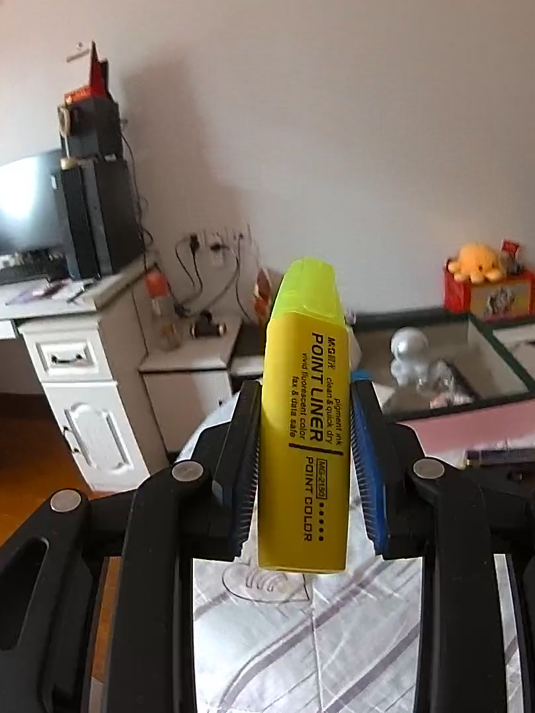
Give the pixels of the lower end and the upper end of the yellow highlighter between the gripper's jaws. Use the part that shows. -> (302,572) and (305,258)
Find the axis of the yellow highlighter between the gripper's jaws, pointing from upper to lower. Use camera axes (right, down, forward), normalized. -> [-0.05, 0.92, -0.39]
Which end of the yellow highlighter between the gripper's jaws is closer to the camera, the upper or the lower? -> Lower.
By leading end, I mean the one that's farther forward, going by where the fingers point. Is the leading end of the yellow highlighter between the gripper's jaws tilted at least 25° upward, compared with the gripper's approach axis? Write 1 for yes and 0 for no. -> 1
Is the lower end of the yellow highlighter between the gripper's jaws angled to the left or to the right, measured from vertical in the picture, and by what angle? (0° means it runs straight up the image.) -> Left by 1°.
